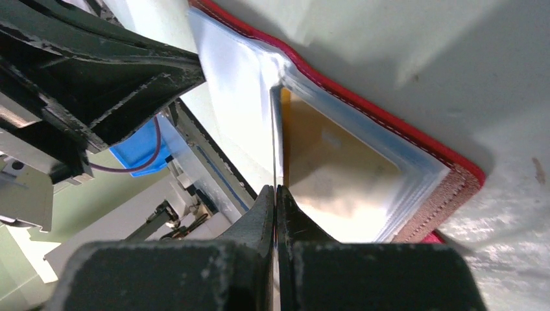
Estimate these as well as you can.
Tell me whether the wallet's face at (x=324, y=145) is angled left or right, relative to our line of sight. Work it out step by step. Normal (right, down, forward): (-0.73, 0.56, -0.38)
Result: left
